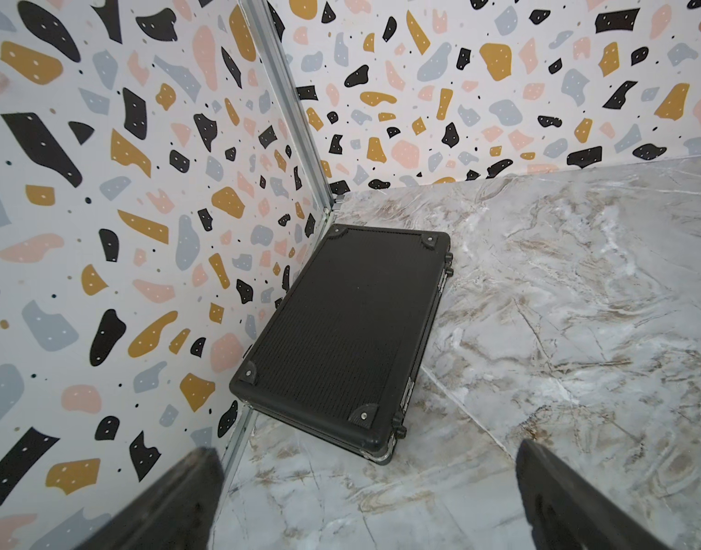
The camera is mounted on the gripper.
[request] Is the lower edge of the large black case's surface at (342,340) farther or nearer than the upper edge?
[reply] Nearer
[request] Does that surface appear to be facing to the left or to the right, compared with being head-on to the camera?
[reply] To the left
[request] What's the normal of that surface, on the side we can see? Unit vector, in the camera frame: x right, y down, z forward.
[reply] (-0.26, -0.68, -0.69)
